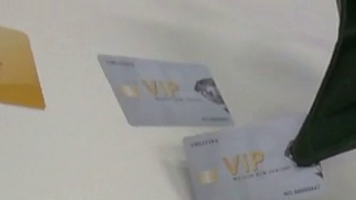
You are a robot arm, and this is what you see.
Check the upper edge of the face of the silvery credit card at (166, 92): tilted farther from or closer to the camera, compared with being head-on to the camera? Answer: farther from the camera
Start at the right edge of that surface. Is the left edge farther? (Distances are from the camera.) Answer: no
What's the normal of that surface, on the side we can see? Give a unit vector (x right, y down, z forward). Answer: [0.41, -0.61, -0.68]
